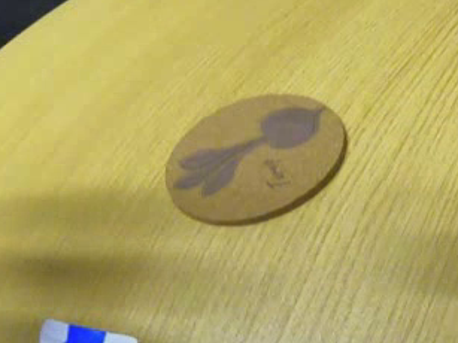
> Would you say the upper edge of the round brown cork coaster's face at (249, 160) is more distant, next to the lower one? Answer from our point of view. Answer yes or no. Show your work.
Normal (right, down, forward): [-0.35, -0.61, -0.71]
Result: yes
